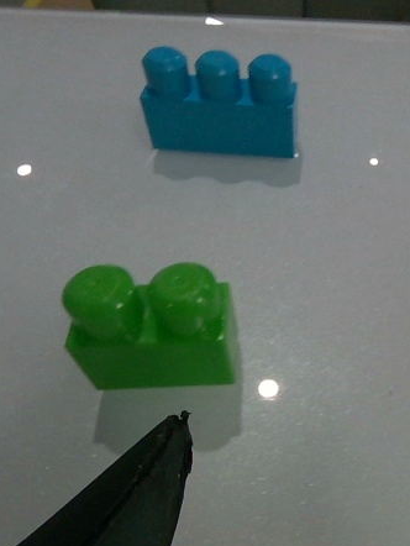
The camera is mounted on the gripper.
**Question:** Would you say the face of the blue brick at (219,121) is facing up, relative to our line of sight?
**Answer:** No.

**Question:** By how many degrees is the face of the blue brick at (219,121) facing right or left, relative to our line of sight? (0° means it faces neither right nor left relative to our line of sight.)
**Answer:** 12° left.

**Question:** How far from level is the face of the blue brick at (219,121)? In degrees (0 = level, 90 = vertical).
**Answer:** 87°.

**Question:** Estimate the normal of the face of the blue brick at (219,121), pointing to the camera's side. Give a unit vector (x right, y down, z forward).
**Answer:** x=-0.16, y=0.79, z=-0.59

